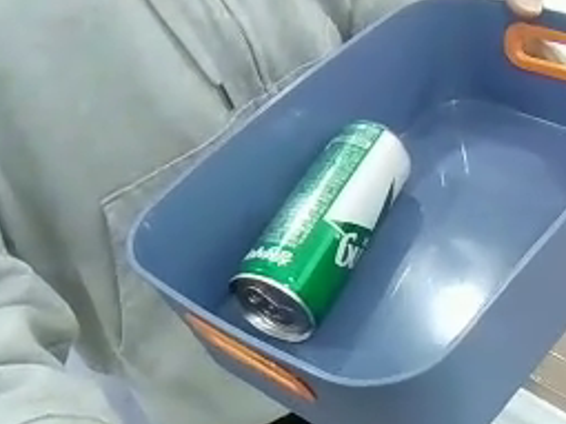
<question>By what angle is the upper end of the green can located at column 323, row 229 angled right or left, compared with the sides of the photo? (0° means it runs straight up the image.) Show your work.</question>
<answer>Ends: upper column 390, row 130; lower column 260, row 330
Result: right by 33°</answer>
